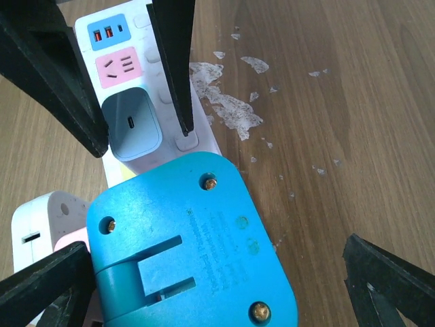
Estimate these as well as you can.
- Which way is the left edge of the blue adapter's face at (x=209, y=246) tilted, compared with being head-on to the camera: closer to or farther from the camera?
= Farther
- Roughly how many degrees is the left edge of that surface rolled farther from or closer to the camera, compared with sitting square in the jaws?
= Farther by 11 degrees
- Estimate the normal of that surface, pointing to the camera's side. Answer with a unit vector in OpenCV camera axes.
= [-0.20, -0.36, -0.91]
